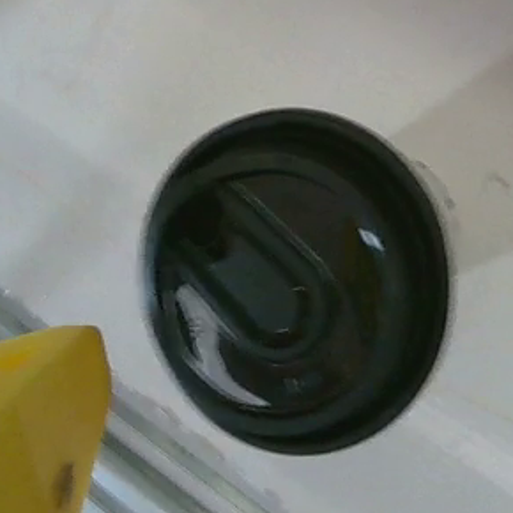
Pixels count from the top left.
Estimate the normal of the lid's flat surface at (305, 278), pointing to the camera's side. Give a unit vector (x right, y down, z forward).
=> [-0.36, 0.15, -0.92]
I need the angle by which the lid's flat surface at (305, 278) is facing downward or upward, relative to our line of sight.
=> 11° down.
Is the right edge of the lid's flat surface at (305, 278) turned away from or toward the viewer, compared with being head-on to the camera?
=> Toward.
